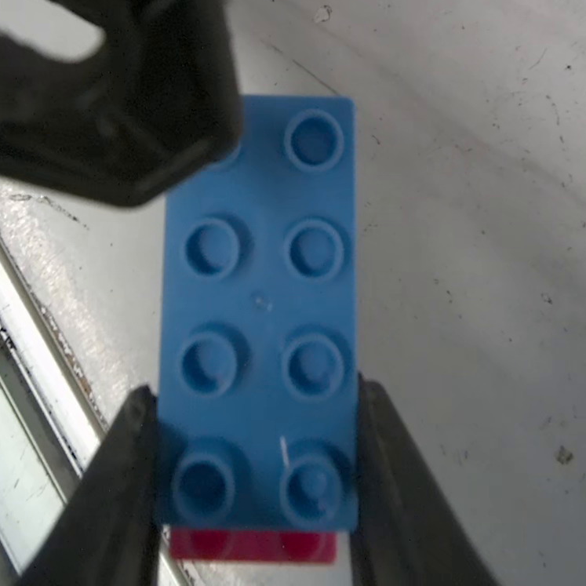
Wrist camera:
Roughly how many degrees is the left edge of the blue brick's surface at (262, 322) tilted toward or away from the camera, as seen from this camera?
Toward the camera by 1°
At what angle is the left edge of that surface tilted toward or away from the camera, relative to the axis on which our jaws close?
Toward the camera by 1°
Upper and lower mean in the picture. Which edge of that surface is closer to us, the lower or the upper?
The upper edge
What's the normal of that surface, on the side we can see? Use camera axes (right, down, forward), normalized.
x=0.08, y=0.11, z=-0.99
